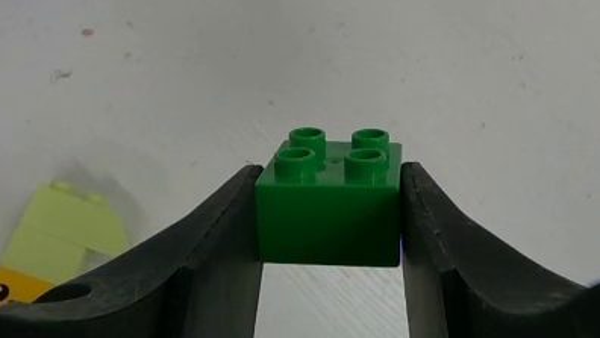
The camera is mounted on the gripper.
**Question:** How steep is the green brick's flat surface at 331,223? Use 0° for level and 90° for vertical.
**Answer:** 37 degrees

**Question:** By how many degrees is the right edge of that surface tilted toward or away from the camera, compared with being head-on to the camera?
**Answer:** toward the camera by 5 degrees

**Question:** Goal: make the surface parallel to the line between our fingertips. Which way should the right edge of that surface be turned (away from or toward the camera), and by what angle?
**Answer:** turn it away from the camera by 2 degrees

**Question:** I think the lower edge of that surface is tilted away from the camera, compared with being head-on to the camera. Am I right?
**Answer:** yes

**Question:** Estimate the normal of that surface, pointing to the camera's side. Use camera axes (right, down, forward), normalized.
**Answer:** [-0.12, 0.39, -0.91]

